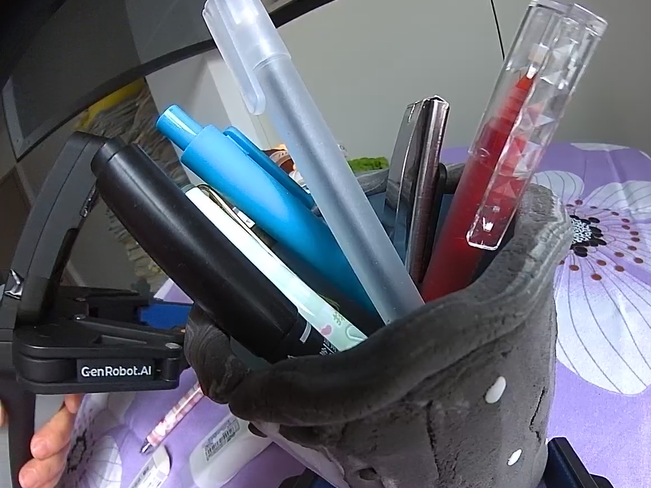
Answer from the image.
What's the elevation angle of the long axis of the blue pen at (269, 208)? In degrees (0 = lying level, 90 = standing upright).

68 degrees

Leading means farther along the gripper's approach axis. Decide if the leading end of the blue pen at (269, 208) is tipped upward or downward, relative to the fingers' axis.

down

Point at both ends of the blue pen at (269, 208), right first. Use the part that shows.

(376, 310) and (167, 107)

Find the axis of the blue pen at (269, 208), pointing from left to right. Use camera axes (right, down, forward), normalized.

(0.70, 0.68, 0.21)

